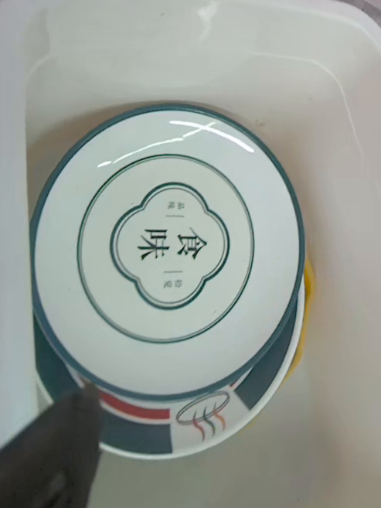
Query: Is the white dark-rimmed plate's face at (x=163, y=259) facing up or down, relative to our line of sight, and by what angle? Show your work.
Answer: Normal (right, down, forward): [0.30, -0.10, -0.95]
Result: Up by 6 degrees.
